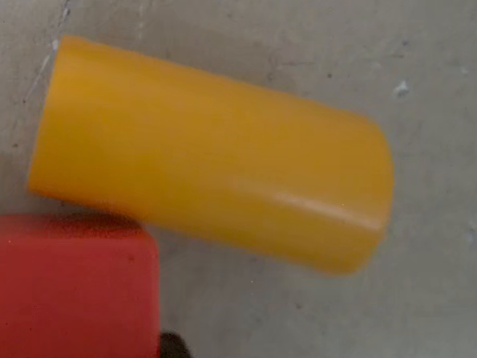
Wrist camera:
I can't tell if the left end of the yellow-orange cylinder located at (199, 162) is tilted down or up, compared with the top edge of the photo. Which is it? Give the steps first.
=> Ends: left (41, 113); right (388, 221)
Result: up
